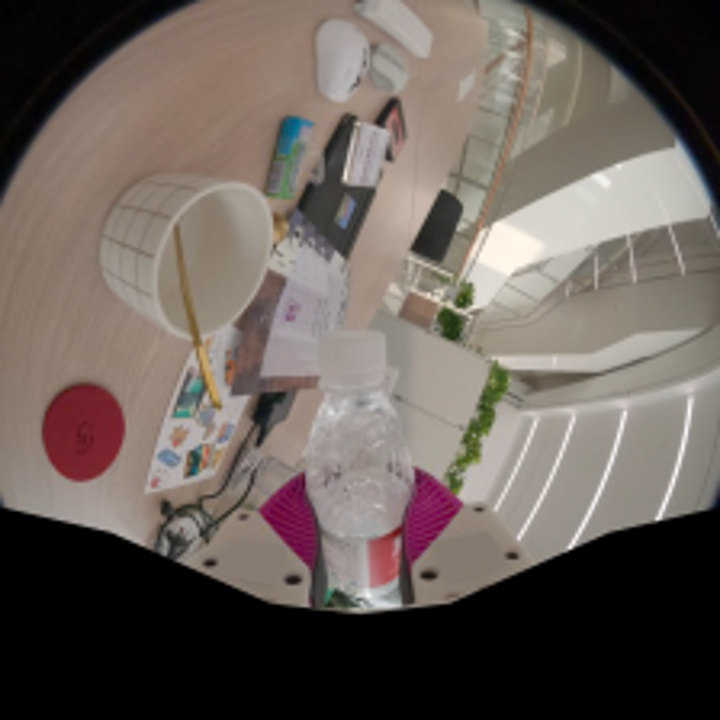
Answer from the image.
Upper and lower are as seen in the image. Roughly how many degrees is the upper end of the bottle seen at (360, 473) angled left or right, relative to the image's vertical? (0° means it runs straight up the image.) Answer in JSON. {"direction": "left", "degrees": 3}
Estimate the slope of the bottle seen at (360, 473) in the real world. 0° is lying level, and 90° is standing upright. 26 degrees
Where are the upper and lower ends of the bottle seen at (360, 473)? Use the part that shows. (353, 331) and (367, 607)
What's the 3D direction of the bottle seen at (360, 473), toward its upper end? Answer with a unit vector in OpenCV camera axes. x=-0.04, y=-1.00, z=-0.02
